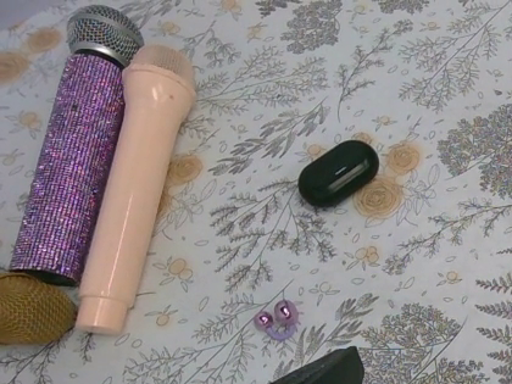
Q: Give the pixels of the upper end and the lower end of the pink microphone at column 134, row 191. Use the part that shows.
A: column 169, row 48 and column 99, row 333
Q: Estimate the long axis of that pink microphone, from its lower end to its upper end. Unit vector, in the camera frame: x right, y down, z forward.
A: (0.17, -0.89, 0.42)
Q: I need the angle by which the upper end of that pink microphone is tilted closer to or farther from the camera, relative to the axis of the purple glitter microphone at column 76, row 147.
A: closer by 3 degrees
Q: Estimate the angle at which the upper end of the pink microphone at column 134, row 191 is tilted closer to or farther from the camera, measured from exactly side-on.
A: farther by 24 degrees
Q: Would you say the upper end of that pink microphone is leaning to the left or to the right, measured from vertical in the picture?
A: right
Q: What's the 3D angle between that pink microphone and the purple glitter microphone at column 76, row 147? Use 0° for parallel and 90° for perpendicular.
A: 4 degrees
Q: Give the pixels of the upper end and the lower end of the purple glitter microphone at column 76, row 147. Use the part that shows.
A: column 108, row 7 and column 44, row 282
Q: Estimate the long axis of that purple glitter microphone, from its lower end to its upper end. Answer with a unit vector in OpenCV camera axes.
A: (0.12, -0.87, 0.47)
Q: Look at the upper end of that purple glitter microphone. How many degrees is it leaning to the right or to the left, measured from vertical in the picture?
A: right by 13 degrees
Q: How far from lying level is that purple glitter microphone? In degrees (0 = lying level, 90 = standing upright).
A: 3 degrees
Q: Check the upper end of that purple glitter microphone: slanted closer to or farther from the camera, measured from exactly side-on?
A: farther
